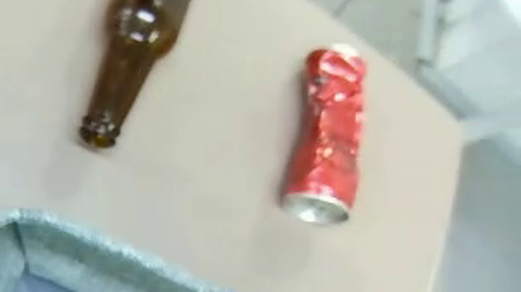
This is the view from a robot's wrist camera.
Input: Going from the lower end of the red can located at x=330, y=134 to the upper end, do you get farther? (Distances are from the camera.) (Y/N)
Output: Y
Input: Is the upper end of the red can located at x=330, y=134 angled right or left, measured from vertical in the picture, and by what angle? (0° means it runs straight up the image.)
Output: 7 degrees right
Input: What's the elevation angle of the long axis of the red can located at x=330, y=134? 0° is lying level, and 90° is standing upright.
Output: 1 degree
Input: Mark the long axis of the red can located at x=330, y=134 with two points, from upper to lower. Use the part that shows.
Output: x=339, y=44 and x=316, y=223
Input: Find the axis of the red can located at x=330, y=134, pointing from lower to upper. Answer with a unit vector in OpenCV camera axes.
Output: [0.18, -0.91, 0.38]
